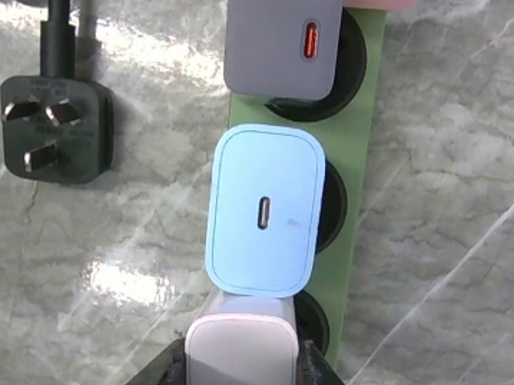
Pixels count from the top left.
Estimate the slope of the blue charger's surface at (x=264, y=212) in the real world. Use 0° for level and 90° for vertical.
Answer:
1 deg
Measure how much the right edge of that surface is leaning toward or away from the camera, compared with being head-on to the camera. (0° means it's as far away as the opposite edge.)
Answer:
Toward by 3 deg
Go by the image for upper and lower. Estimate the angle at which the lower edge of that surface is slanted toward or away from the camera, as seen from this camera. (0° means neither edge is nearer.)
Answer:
Away by 5 deg
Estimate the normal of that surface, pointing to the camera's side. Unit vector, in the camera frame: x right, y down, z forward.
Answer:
[-0.06, 0.06, -1.00]
